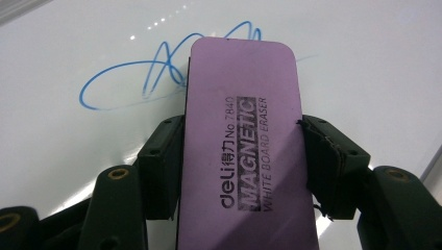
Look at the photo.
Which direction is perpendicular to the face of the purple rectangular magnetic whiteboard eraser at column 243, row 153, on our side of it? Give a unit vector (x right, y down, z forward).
[0.08, -0.34, -0.94]

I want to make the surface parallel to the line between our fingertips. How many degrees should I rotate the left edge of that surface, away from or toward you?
Turn it 5 degrees away from me.

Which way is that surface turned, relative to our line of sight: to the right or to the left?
To the right.

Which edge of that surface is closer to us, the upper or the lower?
The lower edge.

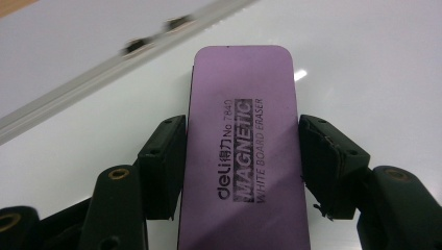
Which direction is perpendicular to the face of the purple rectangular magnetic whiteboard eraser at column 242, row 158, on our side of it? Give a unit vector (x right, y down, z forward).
[-0.05, -0.39, -0.92]

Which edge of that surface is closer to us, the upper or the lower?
The lower edge.

